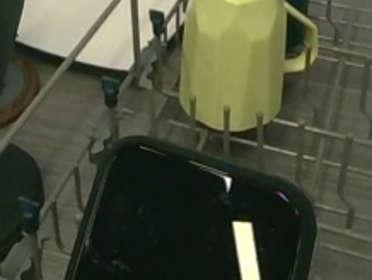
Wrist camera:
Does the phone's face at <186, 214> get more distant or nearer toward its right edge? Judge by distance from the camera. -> Nearer.
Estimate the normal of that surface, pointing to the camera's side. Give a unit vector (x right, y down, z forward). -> x=-0.27, y=-0.01, z=-0.96
